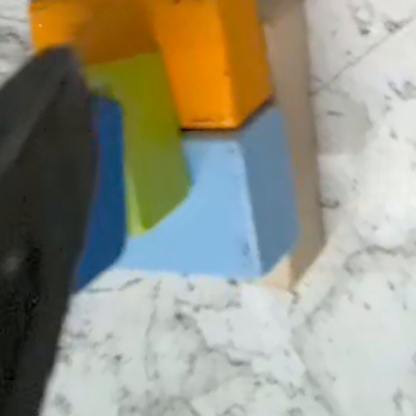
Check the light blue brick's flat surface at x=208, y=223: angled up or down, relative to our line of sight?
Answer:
down
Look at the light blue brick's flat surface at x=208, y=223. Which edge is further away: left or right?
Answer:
the left edge
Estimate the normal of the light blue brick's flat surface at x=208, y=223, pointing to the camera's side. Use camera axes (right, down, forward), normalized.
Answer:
[-0.51, 0.47, -0.72]
